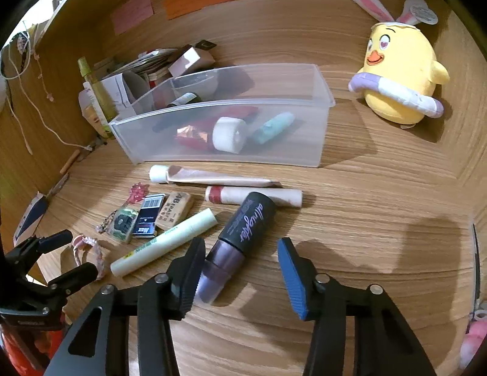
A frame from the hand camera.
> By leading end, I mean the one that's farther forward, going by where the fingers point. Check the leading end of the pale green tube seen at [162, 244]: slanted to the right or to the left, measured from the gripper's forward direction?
To the right
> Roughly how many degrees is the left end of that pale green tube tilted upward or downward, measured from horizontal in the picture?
Downward by 30 degrees
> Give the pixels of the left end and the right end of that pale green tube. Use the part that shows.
[112, 273] and [214, 214]
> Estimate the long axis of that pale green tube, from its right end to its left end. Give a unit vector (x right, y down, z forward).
[-0.84, 0.48, -0.25]
